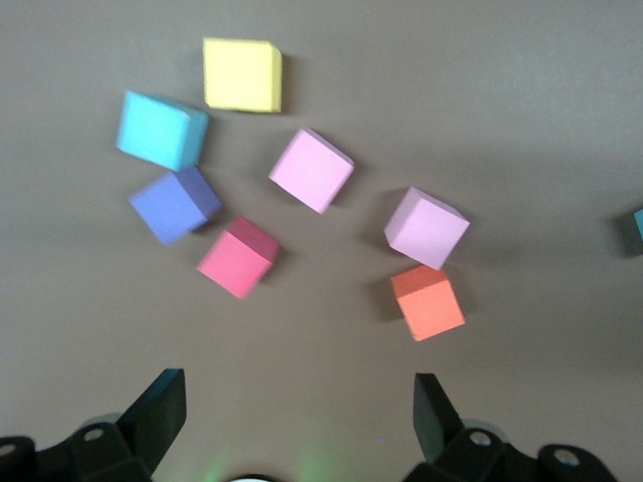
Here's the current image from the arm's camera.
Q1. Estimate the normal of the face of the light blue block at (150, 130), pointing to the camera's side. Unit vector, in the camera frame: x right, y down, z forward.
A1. [-0.03, 0.31, -0.95]

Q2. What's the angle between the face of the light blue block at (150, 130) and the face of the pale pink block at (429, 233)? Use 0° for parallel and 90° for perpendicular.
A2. 1°

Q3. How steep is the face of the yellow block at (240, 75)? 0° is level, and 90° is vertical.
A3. 0°

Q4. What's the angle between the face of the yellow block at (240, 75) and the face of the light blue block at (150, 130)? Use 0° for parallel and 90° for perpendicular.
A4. 1°

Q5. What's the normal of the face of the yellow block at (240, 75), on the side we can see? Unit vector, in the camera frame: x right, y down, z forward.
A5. [-0.04, 0.32, -0.95]

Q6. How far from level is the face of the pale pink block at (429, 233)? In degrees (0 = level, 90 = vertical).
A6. 0°

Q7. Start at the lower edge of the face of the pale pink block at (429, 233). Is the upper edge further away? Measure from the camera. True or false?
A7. false

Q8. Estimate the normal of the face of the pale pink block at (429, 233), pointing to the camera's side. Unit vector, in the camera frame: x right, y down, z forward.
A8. [-0.05, 0.32, -0.95]

